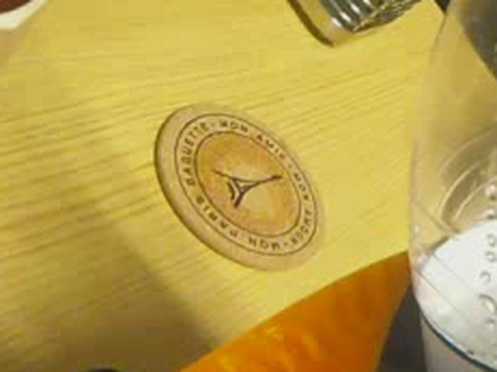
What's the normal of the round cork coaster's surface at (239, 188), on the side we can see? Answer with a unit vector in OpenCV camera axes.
x=0.54, y=-0.49, z=-0.68
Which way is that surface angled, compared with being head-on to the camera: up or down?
Up
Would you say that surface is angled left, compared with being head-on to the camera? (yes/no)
No
